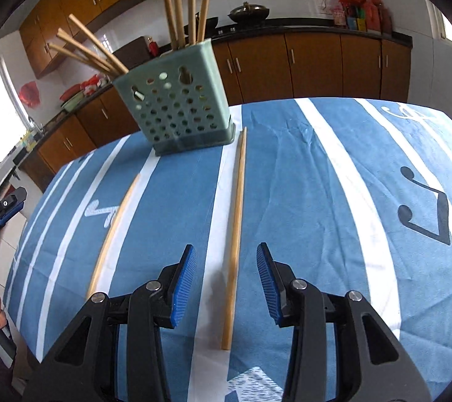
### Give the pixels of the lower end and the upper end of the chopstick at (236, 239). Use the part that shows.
(225, 350) and (243, 127)

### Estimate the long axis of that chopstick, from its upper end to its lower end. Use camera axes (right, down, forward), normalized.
x=-0.10, y=0.79, z=-0.61

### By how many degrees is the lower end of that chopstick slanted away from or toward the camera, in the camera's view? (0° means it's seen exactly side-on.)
Toward by 38°

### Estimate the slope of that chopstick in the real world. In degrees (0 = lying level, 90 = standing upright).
1°

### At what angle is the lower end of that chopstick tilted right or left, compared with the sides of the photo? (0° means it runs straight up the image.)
Left by 5°

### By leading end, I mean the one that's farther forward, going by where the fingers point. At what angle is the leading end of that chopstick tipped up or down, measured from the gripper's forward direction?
Up by 38°

